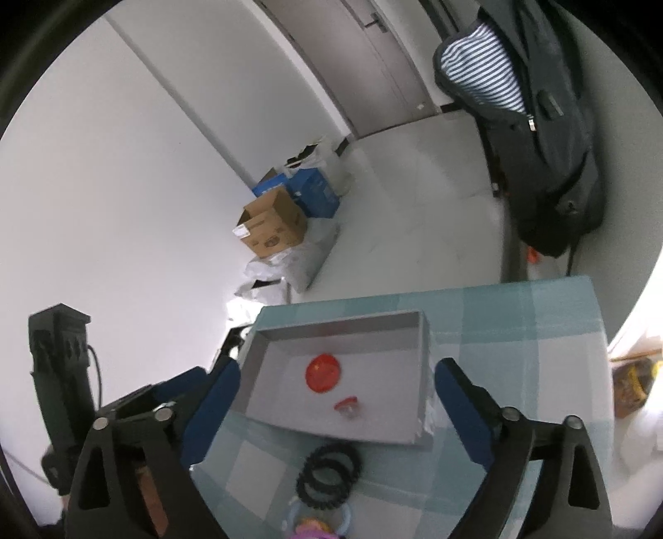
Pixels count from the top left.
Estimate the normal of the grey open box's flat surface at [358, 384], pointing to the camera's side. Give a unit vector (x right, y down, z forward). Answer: (-0.51, -0.65, -0.57)
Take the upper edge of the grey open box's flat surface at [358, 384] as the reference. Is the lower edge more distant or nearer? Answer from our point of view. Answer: nearer
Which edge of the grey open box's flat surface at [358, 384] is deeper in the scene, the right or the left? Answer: left
